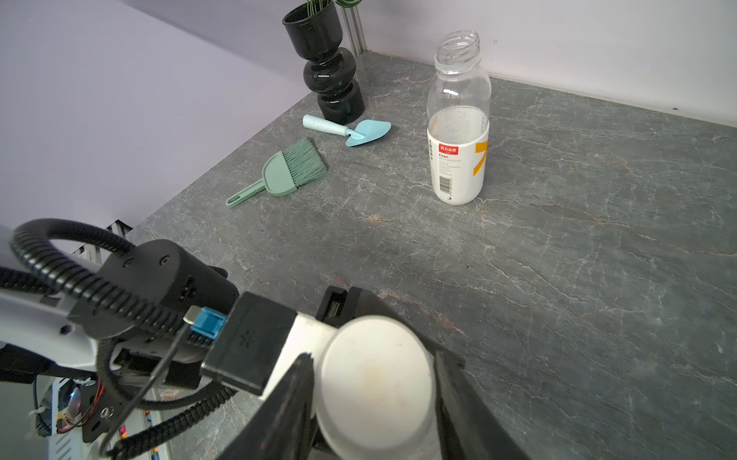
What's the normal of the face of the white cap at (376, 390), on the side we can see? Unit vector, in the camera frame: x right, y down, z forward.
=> (-0.02, -0.47, -0.89)
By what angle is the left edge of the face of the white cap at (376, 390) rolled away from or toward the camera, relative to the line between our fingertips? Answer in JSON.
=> {"direction": "away", "degrees": 1}
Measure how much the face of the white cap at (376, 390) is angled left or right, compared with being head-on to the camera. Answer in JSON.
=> {"direction": "none", "degrees": 0}
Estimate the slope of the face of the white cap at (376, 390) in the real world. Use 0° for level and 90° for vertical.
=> 16 degrees
